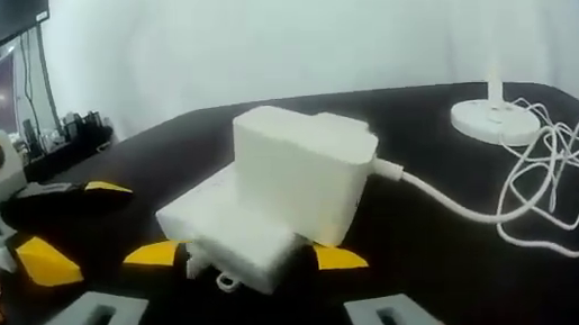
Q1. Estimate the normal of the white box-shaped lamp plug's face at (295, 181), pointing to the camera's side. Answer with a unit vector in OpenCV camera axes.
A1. x=-0.46, y=0.43, z=-0.77

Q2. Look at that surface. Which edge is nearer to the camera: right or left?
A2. The right edge

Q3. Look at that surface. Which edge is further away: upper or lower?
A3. The lower edge

